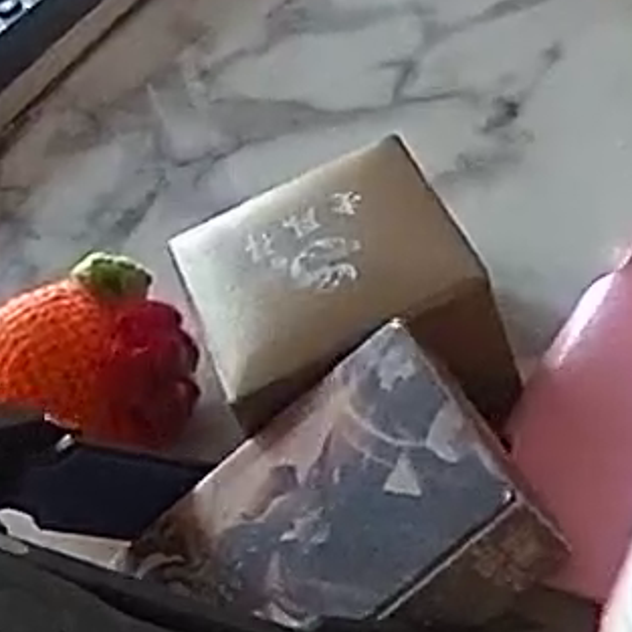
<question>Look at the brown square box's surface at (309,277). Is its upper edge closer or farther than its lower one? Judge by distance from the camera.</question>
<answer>farther</answer>
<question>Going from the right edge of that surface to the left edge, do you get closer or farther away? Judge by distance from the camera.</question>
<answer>farther away</answer>
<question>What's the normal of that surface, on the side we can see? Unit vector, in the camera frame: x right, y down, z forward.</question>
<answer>[-0.33, -0.66, -0.68]</answer>
